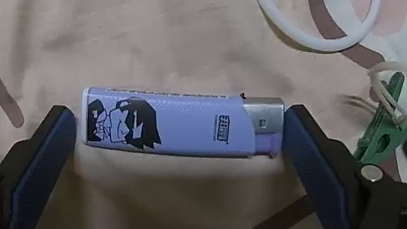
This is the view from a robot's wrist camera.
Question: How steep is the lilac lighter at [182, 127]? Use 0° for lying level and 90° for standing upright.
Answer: 3 degrees.

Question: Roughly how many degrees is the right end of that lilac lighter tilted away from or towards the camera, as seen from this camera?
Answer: 4 degrees away.

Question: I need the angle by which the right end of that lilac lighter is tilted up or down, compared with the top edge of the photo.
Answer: 3 degrees down.

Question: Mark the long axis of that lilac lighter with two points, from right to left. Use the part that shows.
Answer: [285, 128] and [79, 117]

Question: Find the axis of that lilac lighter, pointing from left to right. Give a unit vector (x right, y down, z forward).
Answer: [0.99, 0.05, 0.12]

